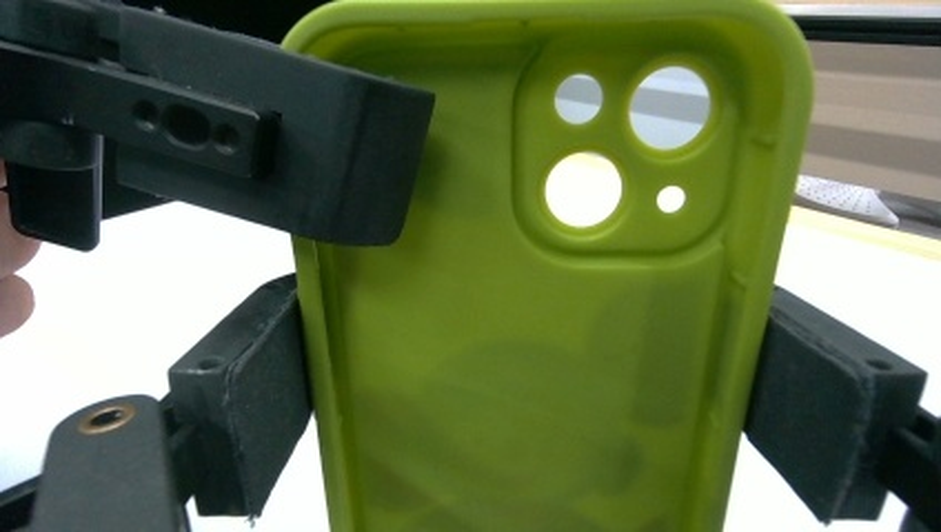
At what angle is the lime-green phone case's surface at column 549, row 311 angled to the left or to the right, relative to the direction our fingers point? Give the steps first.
Normal (right, down, forward): x=-0.04, y=0.28, z=-0.96
Fingers: x=-0.01, y=-0.30, z=0.96
Result: 2 degrees left

